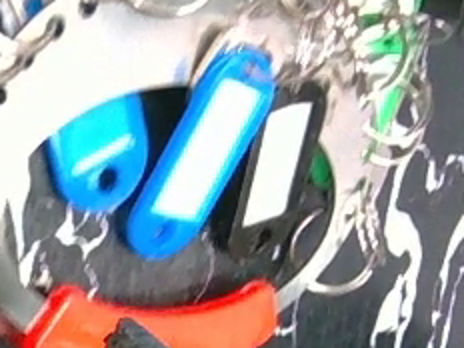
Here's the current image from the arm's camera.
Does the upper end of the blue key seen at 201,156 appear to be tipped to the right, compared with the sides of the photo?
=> yes
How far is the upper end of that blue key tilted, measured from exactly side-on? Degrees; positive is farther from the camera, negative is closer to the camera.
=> -4
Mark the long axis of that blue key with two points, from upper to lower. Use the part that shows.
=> 259,50 and 145,258
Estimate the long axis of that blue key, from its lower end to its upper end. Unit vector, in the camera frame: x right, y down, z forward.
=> [0.47, -0.88, -0.07]
